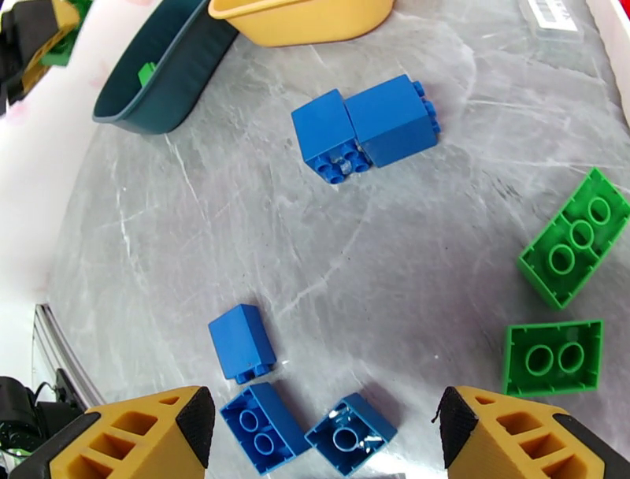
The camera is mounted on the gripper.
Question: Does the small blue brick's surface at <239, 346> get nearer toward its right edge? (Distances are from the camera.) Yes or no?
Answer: Yes

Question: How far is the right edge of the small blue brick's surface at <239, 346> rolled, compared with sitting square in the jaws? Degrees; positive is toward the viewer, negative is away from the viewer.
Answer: 26

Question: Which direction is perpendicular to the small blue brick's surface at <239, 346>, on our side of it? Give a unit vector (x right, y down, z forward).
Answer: (-0.46, -0.23, -0.85)

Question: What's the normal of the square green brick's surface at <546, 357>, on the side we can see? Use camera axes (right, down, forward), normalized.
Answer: (-0.50, -0.17, -0.85)

